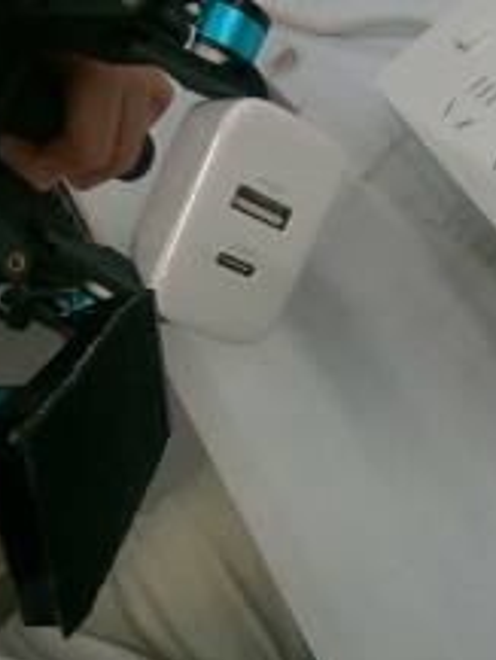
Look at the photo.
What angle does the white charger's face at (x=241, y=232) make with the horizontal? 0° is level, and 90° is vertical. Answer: 68°
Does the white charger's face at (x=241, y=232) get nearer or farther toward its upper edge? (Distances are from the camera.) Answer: nearer
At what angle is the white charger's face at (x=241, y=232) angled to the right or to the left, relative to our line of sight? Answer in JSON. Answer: {"direction": "right", "degrees": 5}
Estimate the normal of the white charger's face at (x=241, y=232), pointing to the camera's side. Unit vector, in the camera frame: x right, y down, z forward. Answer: [0.10, 0.32, -0.94]
